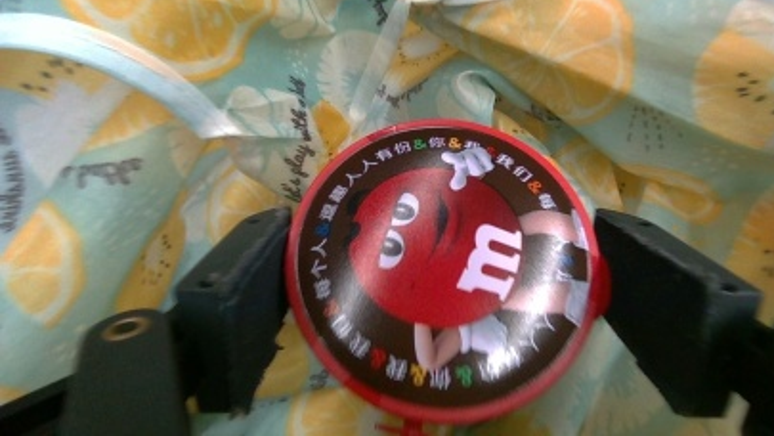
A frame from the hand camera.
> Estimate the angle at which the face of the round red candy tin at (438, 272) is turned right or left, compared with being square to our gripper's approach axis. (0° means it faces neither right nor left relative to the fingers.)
left by 5°
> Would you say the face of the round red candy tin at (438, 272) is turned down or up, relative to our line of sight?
up
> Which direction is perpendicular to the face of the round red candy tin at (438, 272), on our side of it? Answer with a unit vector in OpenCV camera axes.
x=-0.10, y=-0.33, z=-0.94
